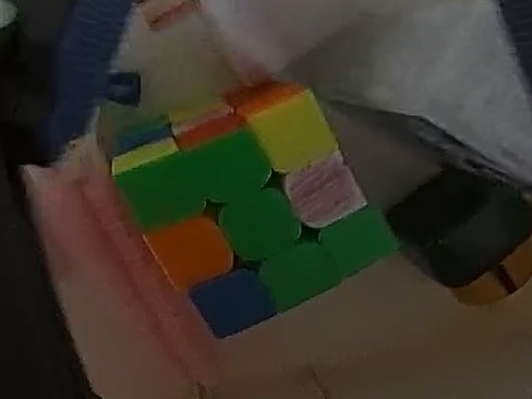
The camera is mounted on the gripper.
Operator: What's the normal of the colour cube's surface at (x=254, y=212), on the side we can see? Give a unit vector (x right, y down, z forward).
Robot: (0.21, 0.28, -0.94)
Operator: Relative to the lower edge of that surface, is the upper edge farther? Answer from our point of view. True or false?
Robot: False.
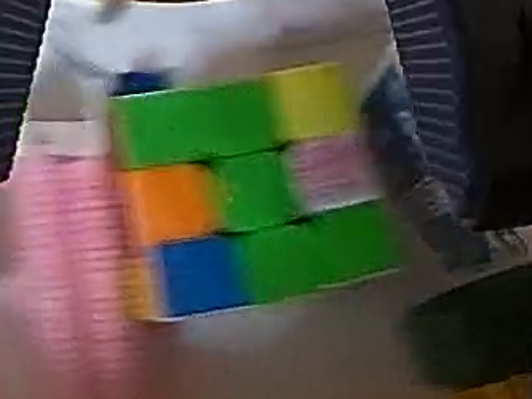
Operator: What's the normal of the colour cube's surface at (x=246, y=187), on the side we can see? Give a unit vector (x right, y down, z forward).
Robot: (0.14, -0.15, -0.98)
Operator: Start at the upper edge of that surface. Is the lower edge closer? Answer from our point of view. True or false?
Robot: True.
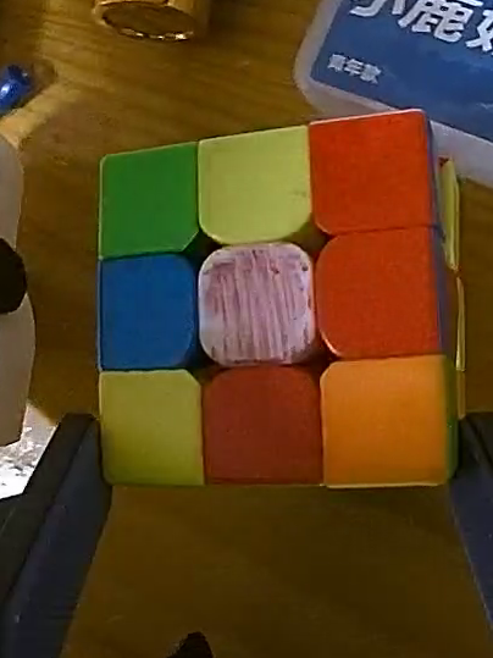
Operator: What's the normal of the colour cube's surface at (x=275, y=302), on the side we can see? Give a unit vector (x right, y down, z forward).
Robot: (-0.34, -0.05, -0.94)
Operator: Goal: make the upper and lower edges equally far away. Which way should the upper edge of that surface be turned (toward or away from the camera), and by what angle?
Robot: Turn it toward the camera by 5 degrees.
